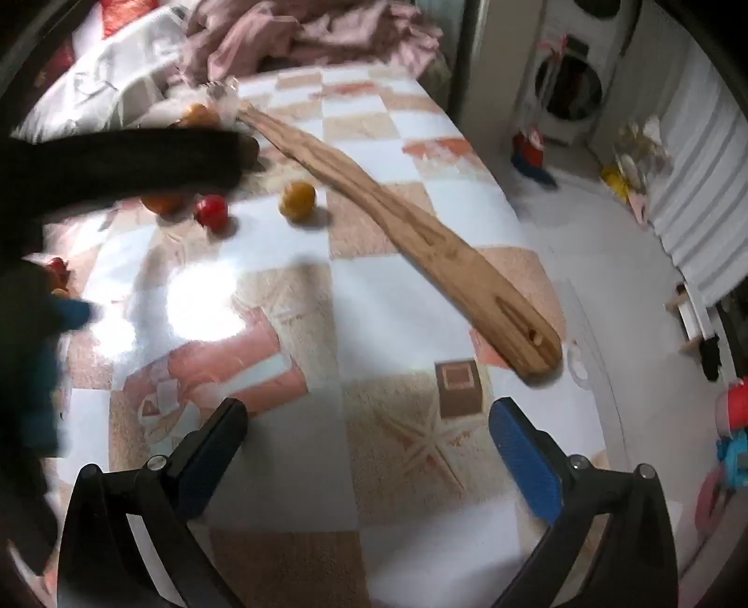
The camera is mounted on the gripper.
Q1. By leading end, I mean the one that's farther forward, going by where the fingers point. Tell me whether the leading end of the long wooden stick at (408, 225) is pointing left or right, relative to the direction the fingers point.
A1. Left.

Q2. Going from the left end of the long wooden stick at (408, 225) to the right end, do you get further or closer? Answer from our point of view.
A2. Closer.

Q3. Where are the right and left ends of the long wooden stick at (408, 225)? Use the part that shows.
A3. (552, 370) and (241, 108)

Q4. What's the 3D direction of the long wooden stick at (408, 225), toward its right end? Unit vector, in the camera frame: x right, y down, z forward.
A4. (0.62, 0.69, -0.38)

